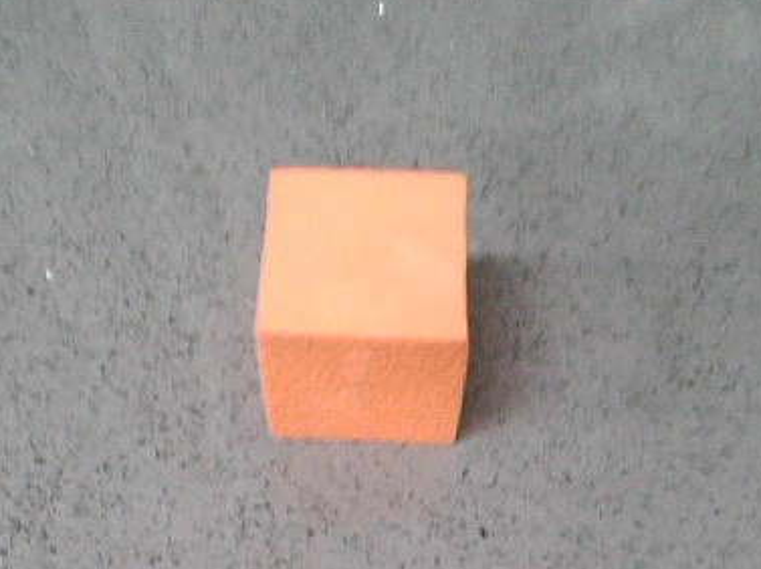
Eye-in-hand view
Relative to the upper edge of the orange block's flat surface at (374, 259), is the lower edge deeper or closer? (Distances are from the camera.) Closer
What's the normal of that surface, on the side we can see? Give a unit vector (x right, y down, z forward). [0.03, -0.63, -0.78]
